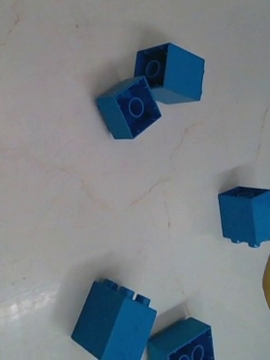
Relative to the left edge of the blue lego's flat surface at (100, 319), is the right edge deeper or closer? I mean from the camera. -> closer
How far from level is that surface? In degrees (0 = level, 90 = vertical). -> 88 degrees
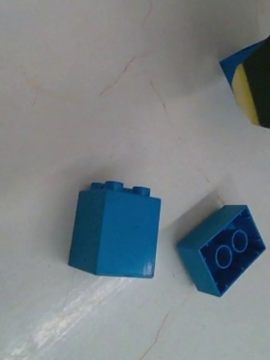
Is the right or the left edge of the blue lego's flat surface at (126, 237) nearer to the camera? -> the left edge
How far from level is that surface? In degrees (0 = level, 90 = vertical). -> 2 degrees
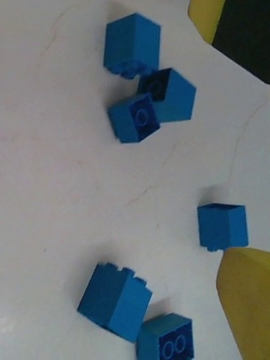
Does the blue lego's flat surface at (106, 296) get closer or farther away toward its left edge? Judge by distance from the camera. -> farther away
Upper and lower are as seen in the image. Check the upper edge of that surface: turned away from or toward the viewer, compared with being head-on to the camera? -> away from the viewer
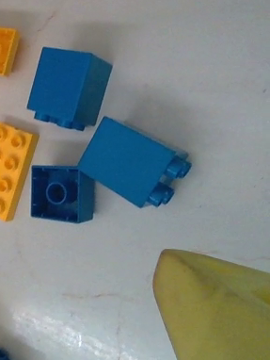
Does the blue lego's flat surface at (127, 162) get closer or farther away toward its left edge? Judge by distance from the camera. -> farther away
